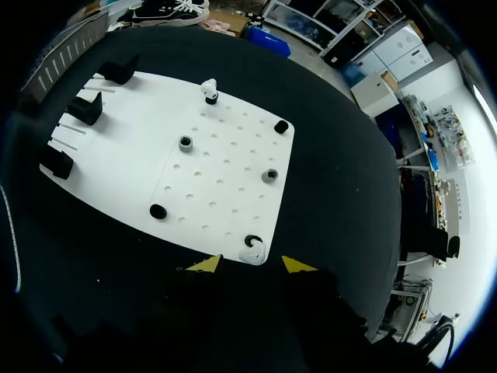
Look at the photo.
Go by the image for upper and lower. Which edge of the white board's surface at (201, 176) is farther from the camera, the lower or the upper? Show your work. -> Normal (right, down, forward): (0.32, -0.22, -0.92)
Result: Upper
